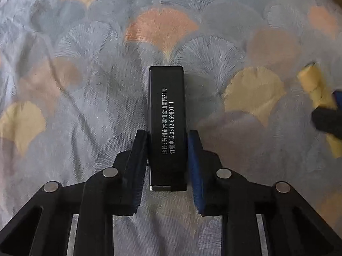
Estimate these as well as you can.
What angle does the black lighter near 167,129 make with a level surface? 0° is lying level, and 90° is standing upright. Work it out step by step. Ends: upper 166,65; lower 169,191
Axis, lower to upper (right, down, forward): (-0.02, -1.00, 0.08)
Up: (0.04, -0.09, -1.00)
Result: 1°
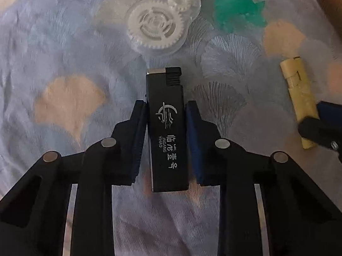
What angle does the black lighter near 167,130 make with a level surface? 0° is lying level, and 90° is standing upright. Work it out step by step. Ends: upper 164,67; lower 171,191
Axis, lower to upper (right, down, forward): (-0.06, -1.00, 0.04)
Up: (0.11, -0.03, -0.99)
Result: 1°
